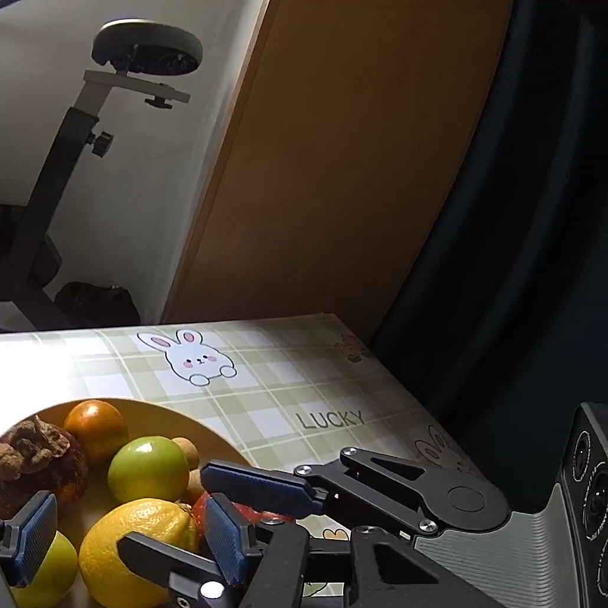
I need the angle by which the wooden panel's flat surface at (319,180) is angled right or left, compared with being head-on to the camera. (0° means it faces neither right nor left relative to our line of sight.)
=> 17° right.
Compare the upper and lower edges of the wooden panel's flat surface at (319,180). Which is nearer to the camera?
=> Upper.
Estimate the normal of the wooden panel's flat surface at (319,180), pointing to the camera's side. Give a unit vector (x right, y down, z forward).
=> (0.22, 0.49, -0.84)
